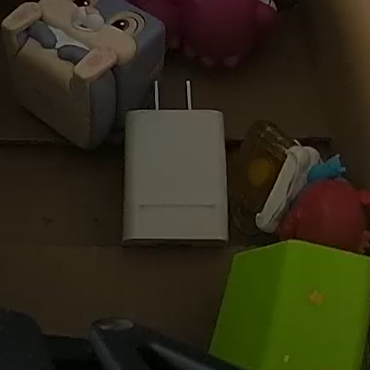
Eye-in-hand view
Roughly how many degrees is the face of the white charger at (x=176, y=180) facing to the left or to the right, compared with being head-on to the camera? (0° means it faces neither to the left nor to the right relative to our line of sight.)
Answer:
right by 6 deg
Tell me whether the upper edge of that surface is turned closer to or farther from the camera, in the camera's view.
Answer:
farther
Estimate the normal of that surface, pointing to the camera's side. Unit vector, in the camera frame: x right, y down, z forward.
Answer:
[0.11, -0.36, -0.93]
